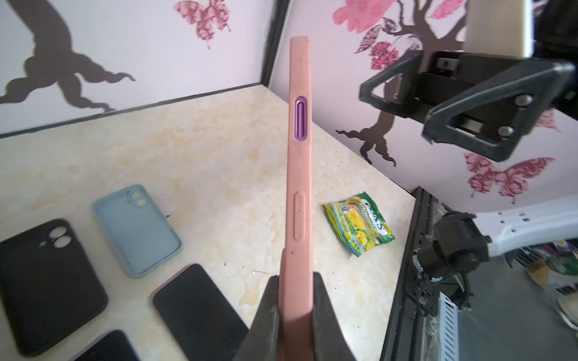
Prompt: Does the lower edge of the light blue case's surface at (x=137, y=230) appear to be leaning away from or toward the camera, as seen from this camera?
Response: toward

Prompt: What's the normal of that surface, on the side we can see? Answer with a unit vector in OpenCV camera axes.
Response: (0.33, -0.65, -0.69)

